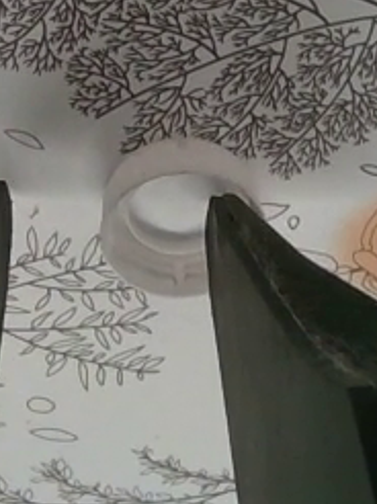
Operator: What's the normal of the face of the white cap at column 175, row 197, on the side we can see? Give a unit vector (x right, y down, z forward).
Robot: x=0.10, y=0.65, z=-0.75
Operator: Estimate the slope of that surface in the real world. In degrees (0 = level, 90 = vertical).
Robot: 2°
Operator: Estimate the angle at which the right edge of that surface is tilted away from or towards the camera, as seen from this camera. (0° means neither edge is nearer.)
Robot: 6° away from the camera
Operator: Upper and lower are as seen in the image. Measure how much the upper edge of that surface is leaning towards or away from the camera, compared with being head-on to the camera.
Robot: 37° towards the camera
